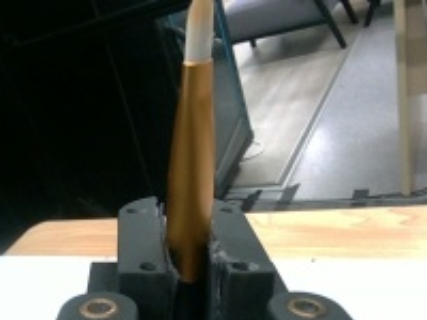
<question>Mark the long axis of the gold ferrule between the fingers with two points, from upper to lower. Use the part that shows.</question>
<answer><200, 60> and <186, 280></answer>
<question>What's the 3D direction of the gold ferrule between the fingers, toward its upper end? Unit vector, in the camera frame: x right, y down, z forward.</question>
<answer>x=0.06, y=-0.99, z=-0.09</answer>
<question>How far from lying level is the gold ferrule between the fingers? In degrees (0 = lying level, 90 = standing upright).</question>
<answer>63°</answer>
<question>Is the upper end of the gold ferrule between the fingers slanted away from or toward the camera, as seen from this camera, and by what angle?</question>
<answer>toward by 7°</answer>
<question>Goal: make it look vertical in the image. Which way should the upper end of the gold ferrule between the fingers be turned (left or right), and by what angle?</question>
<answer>turn it left by 4°</answer>
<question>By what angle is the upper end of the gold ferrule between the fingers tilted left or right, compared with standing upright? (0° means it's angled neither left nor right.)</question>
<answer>right by 22°</answer>
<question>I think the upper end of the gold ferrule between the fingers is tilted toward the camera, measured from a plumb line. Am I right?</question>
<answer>no</answer>
